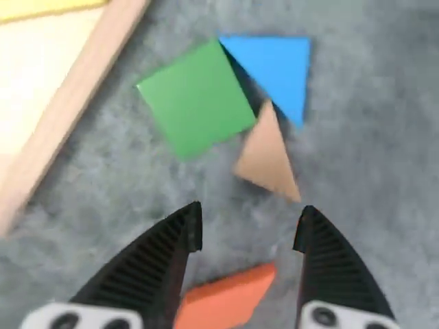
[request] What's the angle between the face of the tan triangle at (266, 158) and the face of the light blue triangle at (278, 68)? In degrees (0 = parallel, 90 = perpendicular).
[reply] 3 deg
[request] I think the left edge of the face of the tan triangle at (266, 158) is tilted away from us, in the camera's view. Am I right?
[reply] nope
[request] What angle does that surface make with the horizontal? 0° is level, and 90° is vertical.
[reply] 2 deg
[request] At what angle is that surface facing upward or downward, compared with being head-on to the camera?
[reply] down by 20 deg
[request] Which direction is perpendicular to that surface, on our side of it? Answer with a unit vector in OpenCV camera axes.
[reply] [0.13, 0.34, -0.93]
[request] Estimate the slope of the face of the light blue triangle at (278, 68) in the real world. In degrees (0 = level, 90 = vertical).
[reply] 2 deg
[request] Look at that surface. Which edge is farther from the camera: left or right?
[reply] right
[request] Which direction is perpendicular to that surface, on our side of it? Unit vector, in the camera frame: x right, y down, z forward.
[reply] [0.08, 0.37, -0.93]
